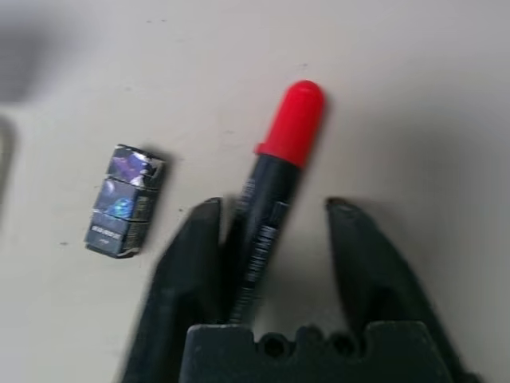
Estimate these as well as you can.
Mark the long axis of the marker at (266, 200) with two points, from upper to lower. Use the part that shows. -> (307, 80) and (225, 320)
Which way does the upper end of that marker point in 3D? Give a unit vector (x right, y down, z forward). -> [0.33, -0.94, 0.11]
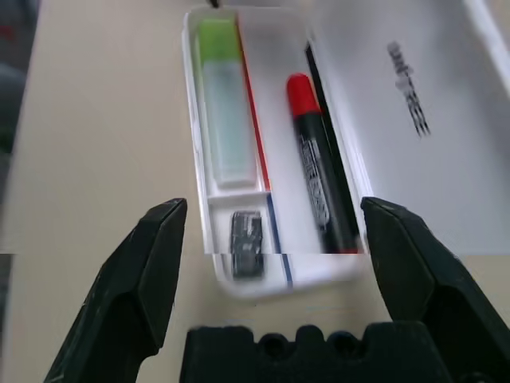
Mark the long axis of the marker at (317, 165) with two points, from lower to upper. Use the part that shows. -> (339, 256) and (295, 73)
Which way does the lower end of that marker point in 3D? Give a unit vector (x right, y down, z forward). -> [0.15, 0.94, -0.32]
